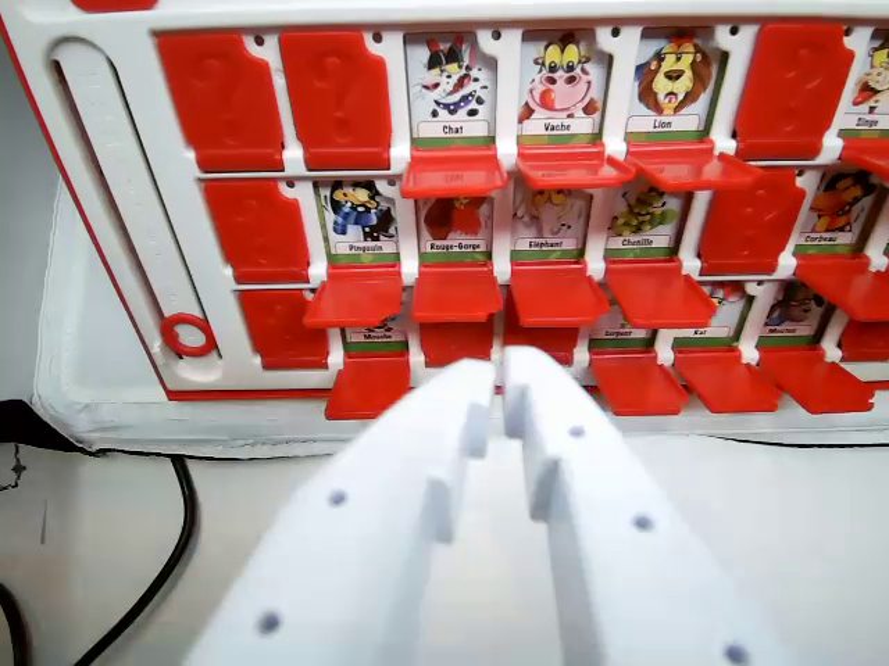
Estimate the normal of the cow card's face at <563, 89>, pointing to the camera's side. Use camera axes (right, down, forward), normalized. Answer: [0.01, 0.57, -0.82]
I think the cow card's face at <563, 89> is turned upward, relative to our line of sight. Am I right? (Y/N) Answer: N
